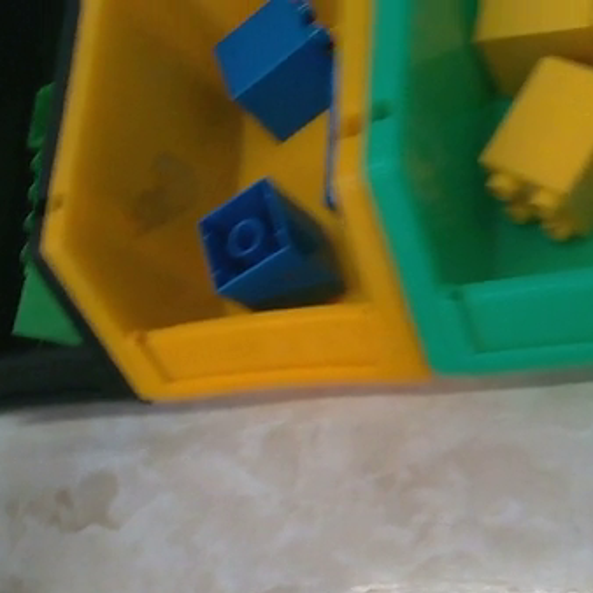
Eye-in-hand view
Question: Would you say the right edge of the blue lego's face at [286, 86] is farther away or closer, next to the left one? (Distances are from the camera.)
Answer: farther away

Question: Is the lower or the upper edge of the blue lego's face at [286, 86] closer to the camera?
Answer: upper

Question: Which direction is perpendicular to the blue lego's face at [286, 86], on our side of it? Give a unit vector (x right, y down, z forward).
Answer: (0.26, 0.76, -0.59)

